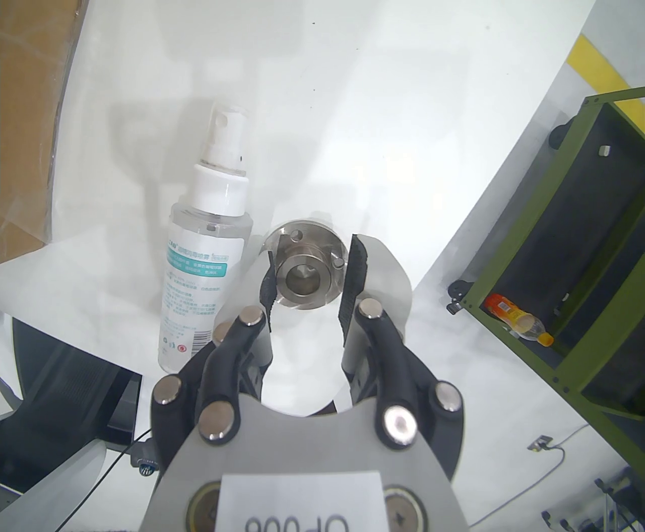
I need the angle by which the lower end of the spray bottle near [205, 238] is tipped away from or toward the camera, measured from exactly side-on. Away by 16°
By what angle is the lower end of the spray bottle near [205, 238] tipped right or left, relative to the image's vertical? Left by 12°
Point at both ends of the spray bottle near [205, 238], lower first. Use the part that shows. [180, 372] and [234, 107]
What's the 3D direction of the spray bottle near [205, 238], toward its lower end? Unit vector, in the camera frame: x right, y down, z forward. (-0.29, 0.93, 0.22)
